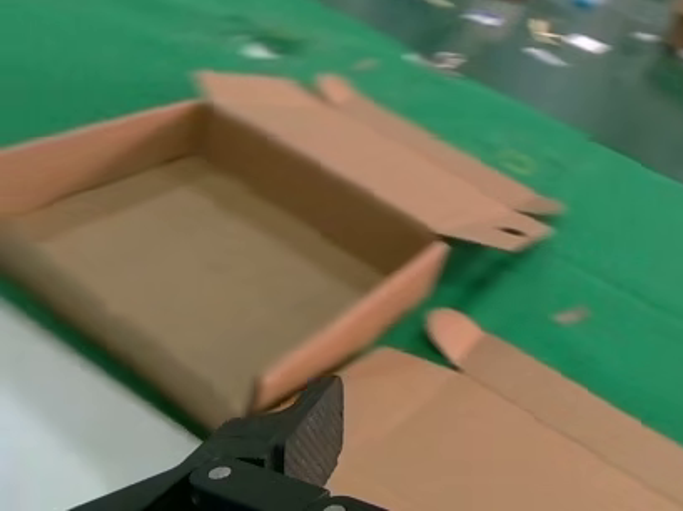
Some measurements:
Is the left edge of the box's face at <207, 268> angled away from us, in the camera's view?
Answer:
no
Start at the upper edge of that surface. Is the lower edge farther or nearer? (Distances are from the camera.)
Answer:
nearer
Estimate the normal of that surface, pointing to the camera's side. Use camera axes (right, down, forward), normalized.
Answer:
x=0.20, y=-0.77, z=-0.61
